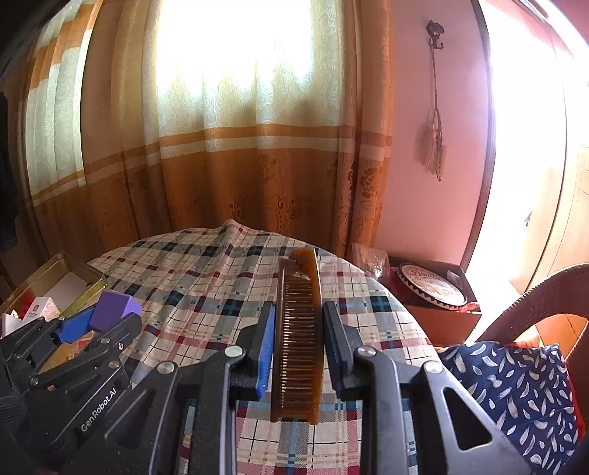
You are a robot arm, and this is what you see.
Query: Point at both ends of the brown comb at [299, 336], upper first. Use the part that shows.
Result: [300, 247] and [297, 424]
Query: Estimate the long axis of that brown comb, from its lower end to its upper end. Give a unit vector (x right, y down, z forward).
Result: x=0.03, y=-0.75, z=0.66
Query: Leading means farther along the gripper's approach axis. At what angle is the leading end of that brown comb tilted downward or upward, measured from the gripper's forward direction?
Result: 37° upward.
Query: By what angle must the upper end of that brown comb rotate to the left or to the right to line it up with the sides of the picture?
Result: Turn it 1° to the left.
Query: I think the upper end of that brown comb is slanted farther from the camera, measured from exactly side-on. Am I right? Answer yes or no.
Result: Yes.
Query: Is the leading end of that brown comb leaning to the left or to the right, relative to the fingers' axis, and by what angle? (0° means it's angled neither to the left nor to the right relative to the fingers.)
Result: 1° to the right.
